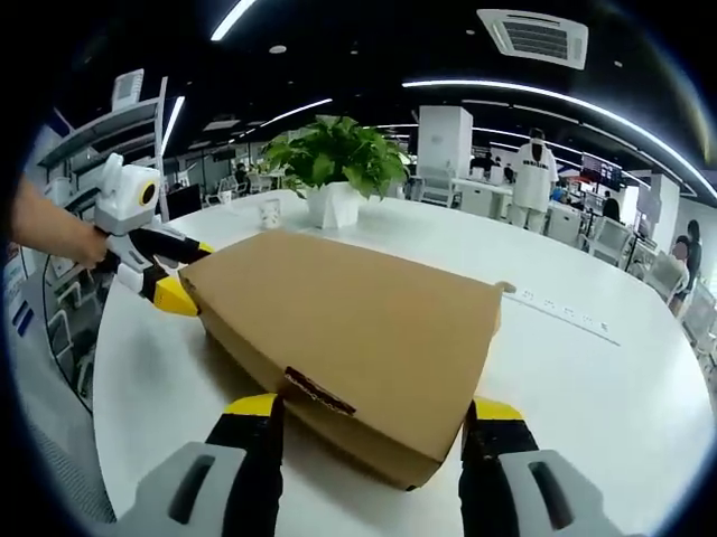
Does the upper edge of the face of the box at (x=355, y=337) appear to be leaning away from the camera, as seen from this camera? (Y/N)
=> Y
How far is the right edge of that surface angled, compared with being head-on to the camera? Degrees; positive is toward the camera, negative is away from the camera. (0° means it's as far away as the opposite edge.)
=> 4
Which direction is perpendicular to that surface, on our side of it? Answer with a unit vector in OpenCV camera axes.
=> x=-0.03, y=-0.89, z=-0.46
